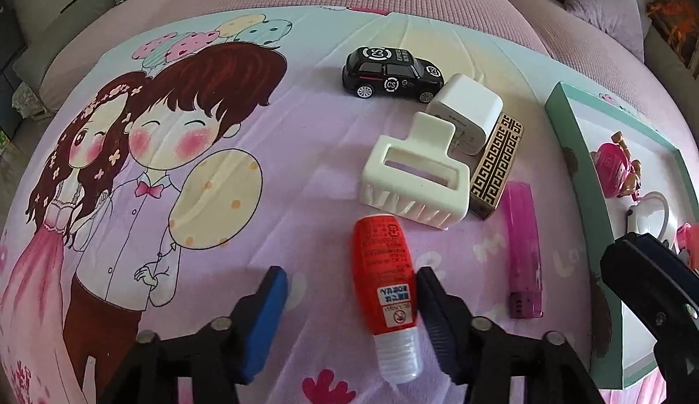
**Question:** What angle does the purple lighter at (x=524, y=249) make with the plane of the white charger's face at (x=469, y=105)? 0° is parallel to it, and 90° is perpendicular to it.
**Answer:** 2 degrees

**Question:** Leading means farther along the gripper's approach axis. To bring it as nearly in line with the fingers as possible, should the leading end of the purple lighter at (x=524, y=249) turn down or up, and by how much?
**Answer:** turn it 50 degrees down

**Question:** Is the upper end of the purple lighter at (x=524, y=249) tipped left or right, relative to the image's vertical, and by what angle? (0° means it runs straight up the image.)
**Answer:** 5 degrees left

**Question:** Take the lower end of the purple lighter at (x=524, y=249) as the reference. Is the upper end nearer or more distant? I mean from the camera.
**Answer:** more distant

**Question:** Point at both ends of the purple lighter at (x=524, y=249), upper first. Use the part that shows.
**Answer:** (x=515, y=180) and (x=526, y=318)

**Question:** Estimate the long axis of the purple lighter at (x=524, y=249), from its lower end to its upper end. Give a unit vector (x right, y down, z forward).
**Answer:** (0.12, -0.89, 0.43)

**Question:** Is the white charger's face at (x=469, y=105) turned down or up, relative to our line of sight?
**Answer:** up

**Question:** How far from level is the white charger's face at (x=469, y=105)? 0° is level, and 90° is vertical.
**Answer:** 3 degrees

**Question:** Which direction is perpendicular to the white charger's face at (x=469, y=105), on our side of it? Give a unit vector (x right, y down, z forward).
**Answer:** (0.05, -0.40, -0.92)

